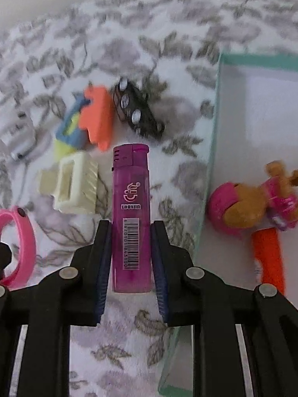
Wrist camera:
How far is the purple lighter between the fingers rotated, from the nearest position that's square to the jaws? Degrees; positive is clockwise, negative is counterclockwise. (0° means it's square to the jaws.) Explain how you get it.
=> Ends: upper (129, 143); lower (132, 292)
Axis, lower to upper (right, down, forward): (-0.04, -0.97, 0.26)
Fingers: (-0.08, -0.39, 0.92)
Result: -1
